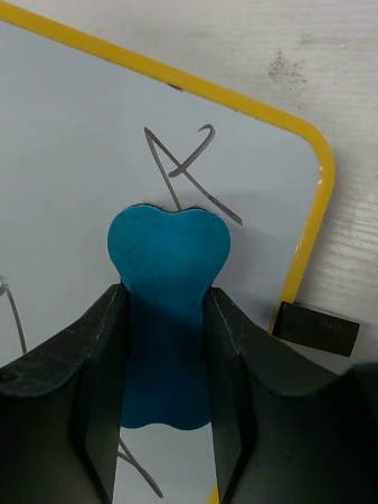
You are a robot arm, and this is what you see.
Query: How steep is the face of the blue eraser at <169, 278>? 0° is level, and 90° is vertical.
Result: 29 degrees
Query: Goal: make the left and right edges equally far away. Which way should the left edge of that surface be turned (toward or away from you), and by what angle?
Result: turn it away from me by 1 degree
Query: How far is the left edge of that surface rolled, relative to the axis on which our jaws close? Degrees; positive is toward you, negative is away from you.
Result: 1
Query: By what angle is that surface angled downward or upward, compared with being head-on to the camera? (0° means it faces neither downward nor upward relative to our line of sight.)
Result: downward by 7 degrees
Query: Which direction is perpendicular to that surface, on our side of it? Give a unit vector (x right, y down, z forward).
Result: x=0.07, y=0.06, z=-1.00
